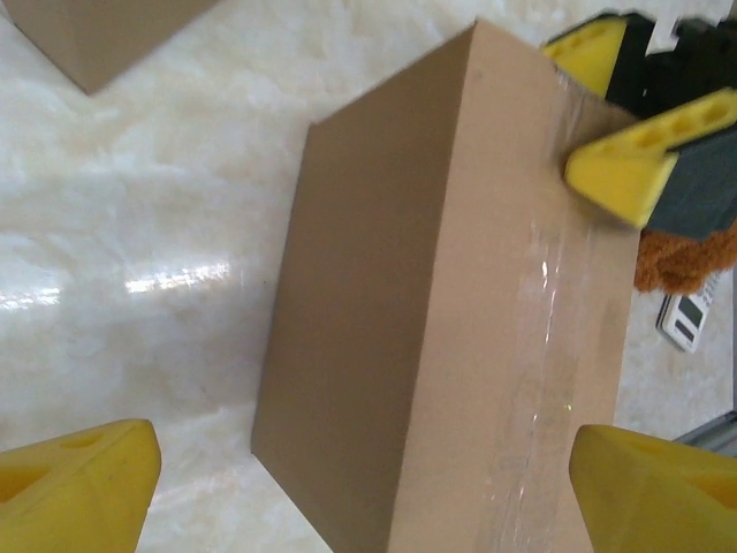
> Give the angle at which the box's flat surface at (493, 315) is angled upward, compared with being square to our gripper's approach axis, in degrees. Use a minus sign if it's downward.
24
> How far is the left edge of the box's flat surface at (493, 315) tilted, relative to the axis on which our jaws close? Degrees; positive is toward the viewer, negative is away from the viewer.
28
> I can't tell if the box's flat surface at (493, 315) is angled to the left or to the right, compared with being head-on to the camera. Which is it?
right
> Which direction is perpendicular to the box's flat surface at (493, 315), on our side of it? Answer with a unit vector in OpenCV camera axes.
x=0.48, y=0.02, z=-0.88
